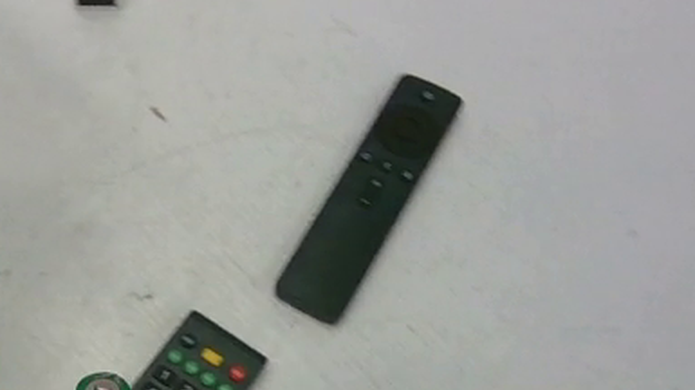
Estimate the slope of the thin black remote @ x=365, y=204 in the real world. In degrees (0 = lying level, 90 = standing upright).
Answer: 1 deg.
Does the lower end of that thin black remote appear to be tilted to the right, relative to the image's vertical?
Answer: Nope.
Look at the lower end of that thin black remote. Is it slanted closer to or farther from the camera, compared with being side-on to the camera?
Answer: Closer.
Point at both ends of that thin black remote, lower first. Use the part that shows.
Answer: x=302, y=310 and x=435, y=85
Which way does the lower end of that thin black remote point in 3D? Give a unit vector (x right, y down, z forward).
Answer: (-0.43, 0.75, -0.51)
